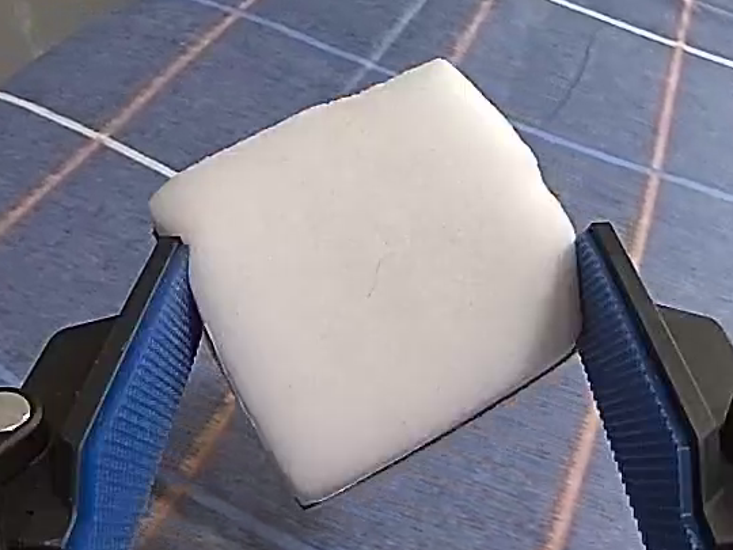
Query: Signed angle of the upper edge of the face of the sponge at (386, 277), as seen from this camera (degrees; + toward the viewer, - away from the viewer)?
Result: -19
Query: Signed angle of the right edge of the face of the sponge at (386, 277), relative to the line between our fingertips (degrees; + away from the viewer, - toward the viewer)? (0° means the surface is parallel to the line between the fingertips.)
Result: 0
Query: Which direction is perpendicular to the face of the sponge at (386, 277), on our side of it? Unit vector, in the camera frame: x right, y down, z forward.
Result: (0.00, -0.33, -0.94)
